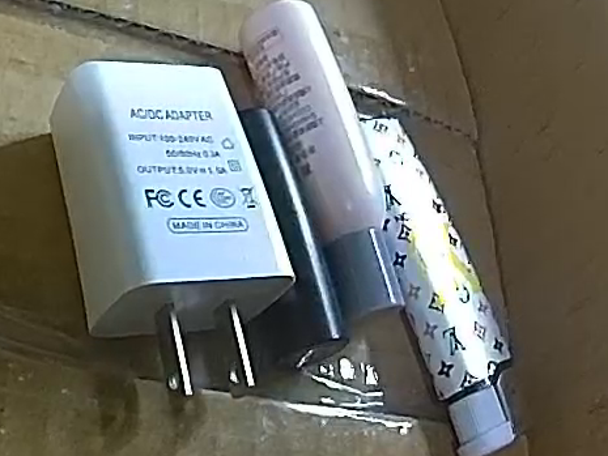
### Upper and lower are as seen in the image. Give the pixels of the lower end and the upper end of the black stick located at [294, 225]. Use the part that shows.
[328, 344] and [253, 107]

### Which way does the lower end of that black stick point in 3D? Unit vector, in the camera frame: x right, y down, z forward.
(0.31, 0.90, -0.29)

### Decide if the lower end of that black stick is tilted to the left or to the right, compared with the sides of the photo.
right

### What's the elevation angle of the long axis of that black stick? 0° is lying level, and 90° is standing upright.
2°

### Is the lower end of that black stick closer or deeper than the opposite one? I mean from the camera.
closer

